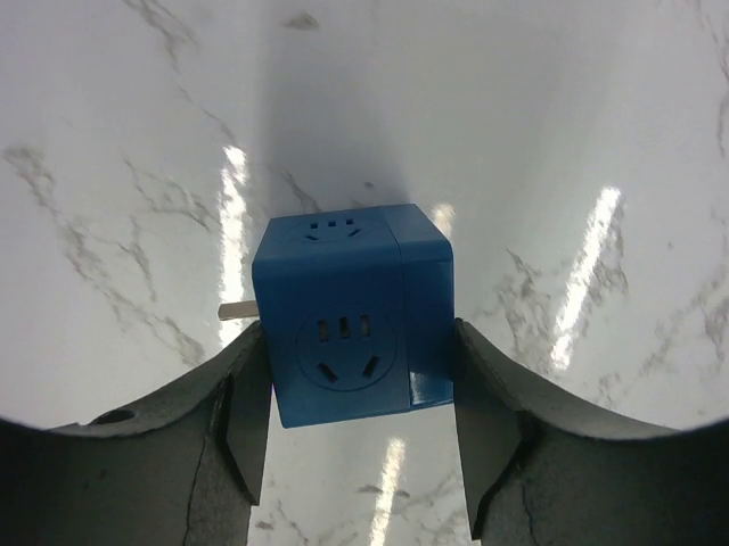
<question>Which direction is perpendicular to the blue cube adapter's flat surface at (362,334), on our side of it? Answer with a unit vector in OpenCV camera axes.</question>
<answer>x=0.10, y=0.33, z=-0.94</answer>
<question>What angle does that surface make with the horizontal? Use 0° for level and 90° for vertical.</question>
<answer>4 deg.</answer>
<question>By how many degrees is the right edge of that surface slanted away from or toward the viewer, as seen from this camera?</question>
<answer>Away by 6 deg.</answer>
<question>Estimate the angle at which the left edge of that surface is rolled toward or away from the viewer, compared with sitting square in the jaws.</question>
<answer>Toward by 7 deg.</answer>
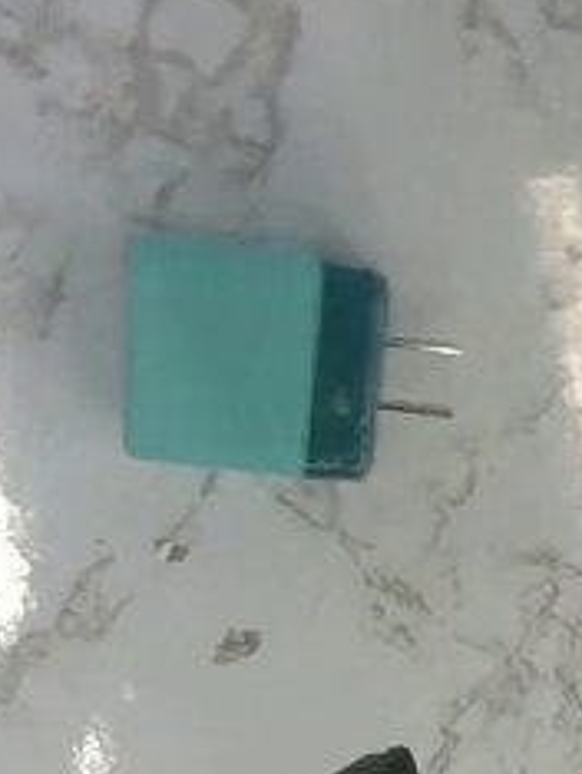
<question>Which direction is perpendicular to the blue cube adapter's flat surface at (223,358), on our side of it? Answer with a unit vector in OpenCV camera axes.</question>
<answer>x=-0.02, y=0.16, z=-0.99</answer>
